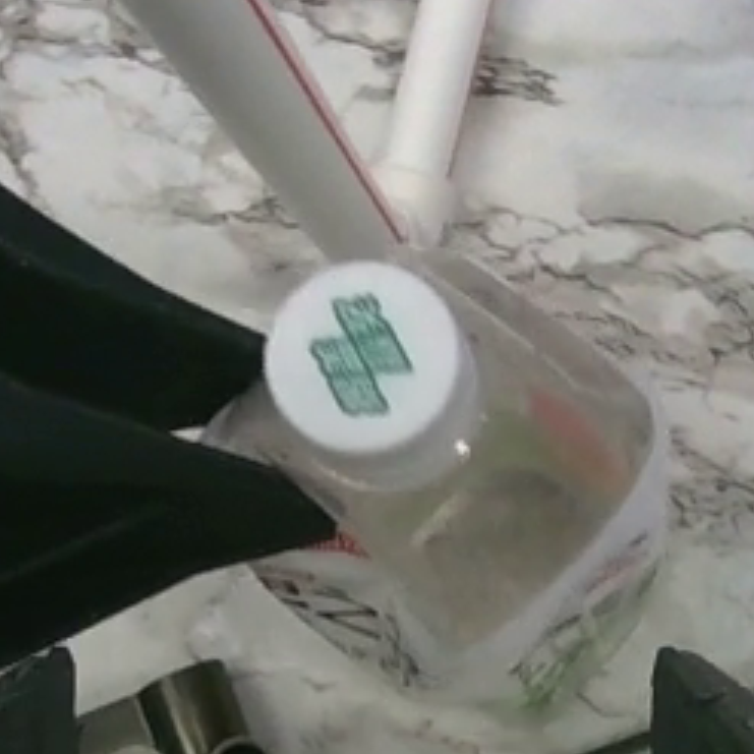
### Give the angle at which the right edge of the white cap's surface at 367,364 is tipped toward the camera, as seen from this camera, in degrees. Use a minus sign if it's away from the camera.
6

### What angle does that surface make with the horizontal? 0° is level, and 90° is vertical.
9 deg

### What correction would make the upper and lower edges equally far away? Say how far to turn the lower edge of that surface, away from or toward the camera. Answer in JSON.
{"turn": "away", "degrees": 14}

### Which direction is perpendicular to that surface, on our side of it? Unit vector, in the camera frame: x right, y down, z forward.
(-0.09, -0.24, -0.97)

